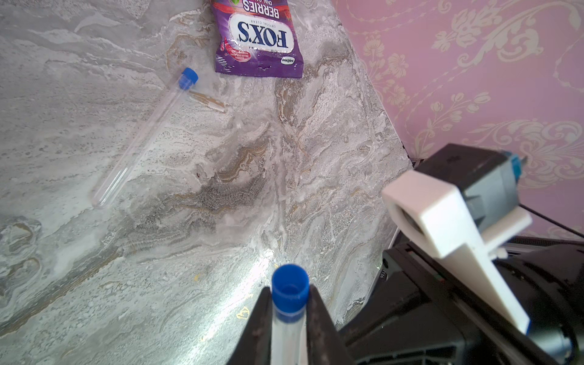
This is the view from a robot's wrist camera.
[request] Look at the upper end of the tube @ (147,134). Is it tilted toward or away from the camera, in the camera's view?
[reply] away
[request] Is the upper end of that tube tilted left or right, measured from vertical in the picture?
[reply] right
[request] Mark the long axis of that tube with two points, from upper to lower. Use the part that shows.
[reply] (192,69) and (96,207)
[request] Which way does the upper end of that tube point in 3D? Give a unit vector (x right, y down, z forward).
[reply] (0.38, -0.87, 0.30)
